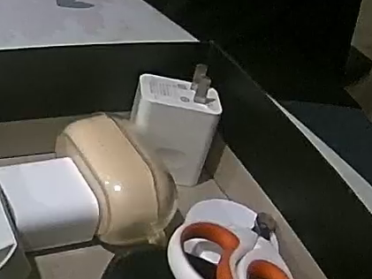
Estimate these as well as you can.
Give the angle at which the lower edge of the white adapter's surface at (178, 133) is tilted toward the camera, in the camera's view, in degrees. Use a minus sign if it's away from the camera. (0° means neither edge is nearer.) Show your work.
Normal (right, down, forward): x=0.13, y=0.56, z=-0.82
Result: -34
